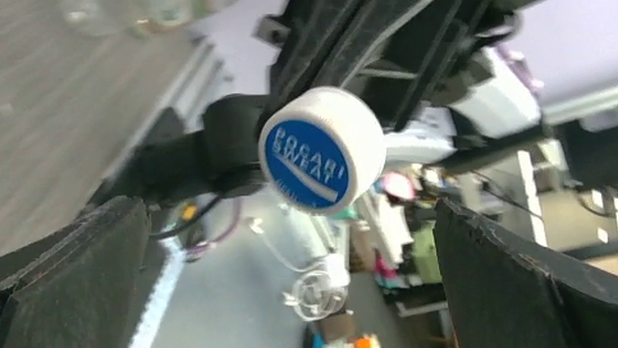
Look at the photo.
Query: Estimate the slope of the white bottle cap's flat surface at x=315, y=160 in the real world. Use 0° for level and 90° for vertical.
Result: 68°.
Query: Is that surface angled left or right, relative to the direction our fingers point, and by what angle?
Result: 35° left.
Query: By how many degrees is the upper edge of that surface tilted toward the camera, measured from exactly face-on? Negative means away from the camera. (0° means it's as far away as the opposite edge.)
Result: 26
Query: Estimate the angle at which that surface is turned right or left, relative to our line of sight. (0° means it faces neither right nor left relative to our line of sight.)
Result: 33° left.
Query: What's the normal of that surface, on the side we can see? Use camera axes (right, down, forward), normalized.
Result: [-0.52, 0.39, -0.76]
